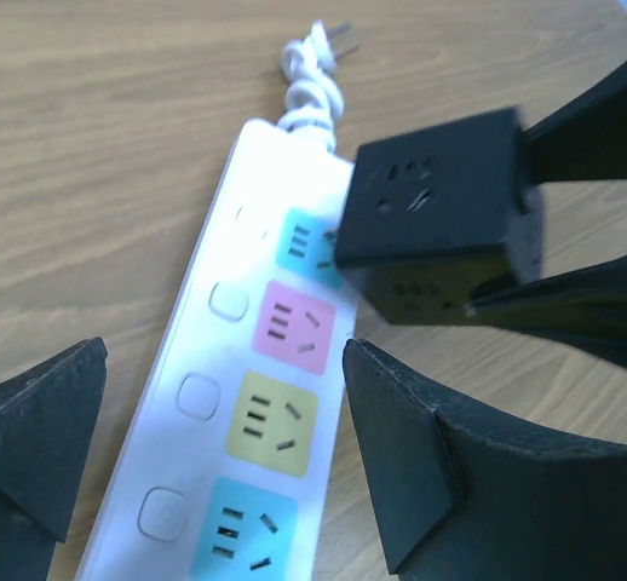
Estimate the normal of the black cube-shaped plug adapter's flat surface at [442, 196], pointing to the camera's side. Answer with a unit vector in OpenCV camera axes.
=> [-0.48, -0.46, -0.74]
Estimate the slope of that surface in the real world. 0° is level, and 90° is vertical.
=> 57°
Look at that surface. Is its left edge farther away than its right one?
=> Yes
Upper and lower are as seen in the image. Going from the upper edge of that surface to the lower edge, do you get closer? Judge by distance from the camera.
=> Yes
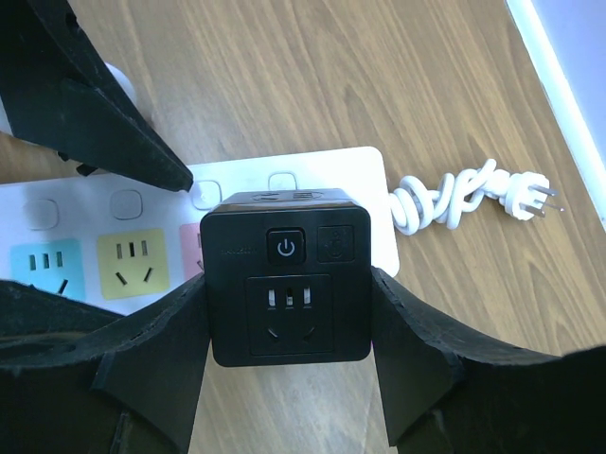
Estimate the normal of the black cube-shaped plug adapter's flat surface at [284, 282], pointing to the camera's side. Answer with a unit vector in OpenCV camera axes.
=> [0.03, 0.23, -0.97]
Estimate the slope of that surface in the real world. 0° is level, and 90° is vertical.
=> 19°
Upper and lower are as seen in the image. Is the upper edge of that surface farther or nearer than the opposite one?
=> Nearer
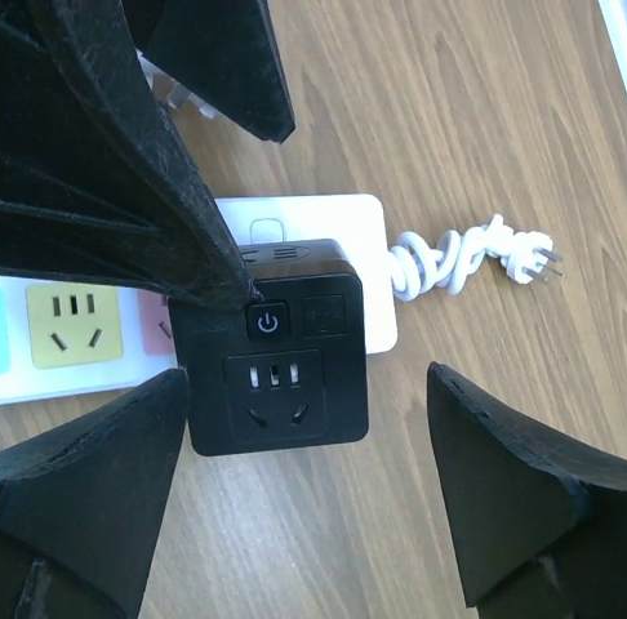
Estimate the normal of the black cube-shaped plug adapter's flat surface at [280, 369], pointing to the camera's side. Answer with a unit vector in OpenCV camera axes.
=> [0.11, 0.30, -0.95]
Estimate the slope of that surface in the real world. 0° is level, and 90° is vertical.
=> 24°
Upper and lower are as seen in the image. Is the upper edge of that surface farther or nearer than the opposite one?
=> Nearer
